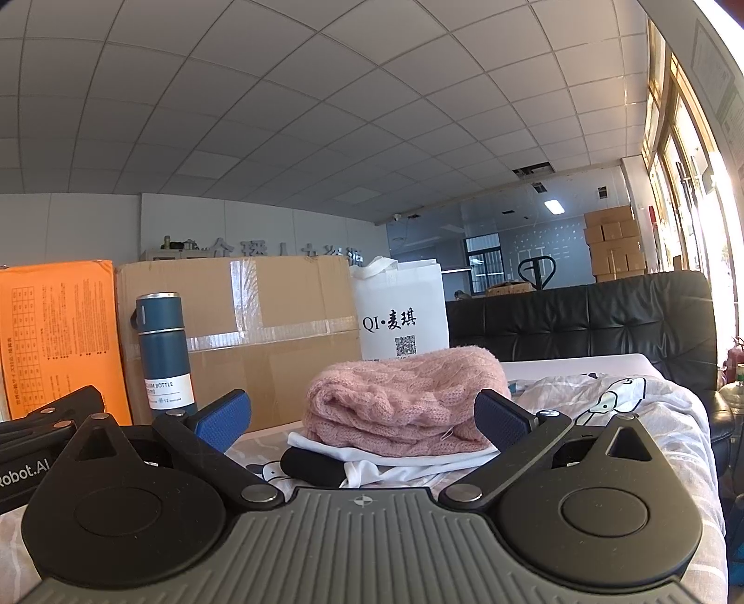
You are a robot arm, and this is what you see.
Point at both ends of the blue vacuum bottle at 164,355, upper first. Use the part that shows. 154,292 and 178,417
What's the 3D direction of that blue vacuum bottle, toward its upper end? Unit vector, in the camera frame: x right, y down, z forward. [-0.15, -0.99, -0.02]
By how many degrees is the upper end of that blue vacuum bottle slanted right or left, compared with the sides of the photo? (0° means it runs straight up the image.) left by 11 deg
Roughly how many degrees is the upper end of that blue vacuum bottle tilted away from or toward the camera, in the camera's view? toward the camera by 4 deg
